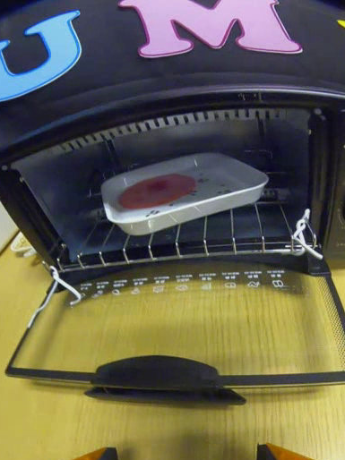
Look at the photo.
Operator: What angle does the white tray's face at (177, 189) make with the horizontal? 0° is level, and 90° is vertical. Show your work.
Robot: Normal (right, down, forward): x=-0.21, y=-0.80, z=-0.56
Up: x=-0.24, y=-0.81, z=-0.53
Result: 2°
